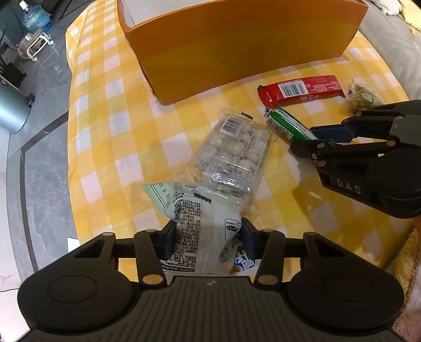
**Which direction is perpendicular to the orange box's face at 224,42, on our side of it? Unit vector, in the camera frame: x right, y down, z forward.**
[0.38, 0.89, -0.24]

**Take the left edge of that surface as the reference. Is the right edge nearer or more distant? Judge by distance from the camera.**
more distant

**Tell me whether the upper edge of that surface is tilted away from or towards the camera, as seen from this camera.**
towards

